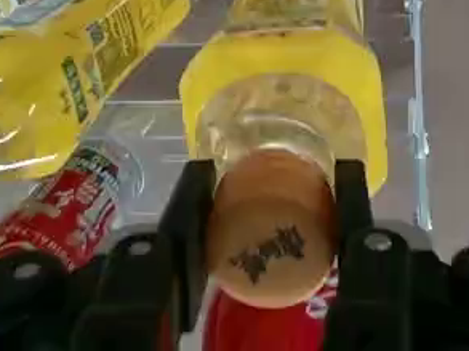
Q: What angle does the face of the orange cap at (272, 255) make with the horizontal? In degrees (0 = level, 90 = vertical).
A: 17 degrees
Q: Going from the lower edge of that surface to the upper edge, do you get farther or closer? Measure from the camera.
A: Closer
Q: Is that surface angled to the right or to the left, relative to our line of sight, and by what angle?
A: 0 degrees
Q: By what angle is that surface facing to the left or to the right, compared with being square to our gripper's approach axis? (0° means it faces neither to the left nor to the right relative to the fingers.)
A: 4 degrees to the right
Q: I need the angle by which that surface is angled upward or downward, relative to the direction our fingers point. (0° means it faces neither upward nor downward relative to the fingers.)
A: 1 degree downward
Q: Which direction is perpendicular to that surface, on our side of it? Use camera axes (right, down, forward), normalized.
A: (-0.06, 0.44, -0.90)
